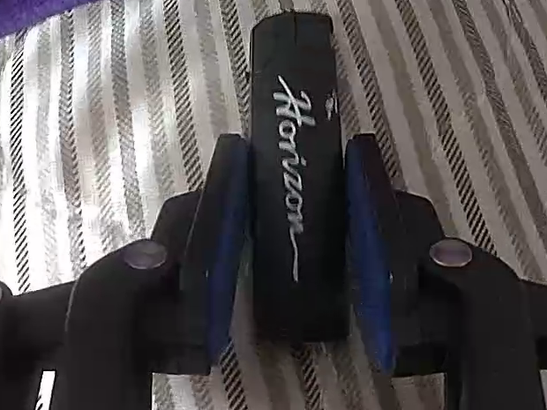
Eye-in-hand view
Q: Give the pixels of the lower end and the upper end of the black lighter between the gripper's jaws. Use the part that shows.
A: (307, 345) and (290, 11)
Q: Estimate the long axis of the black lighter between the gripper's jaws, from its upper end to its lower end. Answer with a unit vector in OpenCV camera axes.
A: x=0.03, y=0.99, z=-0.13
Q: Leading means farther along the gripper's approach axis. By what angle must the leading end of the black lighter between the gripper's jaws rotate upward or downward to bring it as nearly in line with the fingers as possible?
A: turn it 47 degrees downward
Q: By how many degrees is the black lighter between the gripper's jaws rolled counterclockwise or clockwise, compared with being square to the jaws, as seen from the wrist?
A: 4 degrees counterclockwise
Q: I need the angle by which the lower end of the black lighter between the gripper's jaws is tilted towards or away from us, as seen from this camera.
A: 11 degrees towards us
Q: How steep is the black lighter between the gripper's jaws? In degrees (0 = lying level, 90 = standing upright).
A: 4 degrees
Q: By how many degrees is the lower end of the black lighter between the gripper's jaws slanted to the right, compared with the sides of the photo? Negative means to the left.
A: 3
